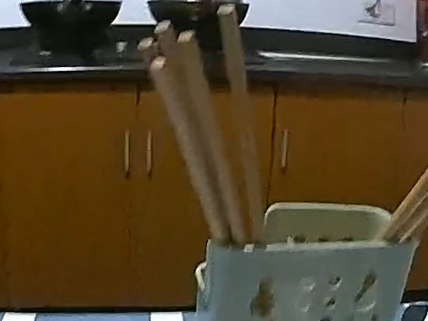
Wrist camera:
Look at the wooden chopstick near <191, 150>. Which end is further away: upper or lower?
lower
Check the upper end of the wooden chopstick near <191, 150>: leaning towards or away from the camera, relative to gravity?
towards
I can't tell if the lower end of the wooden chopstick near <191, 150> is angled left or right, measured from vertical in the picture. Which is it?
right
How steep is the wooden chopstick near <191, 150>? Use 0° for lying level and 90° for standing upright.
62 degrees
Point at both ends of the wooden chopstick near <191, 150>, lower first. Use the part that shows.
<222, 243> and <158, 57>
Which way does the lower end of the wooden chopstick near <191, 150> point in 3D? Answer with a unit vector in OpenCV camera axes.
[0.25, 0.79, 0.56]
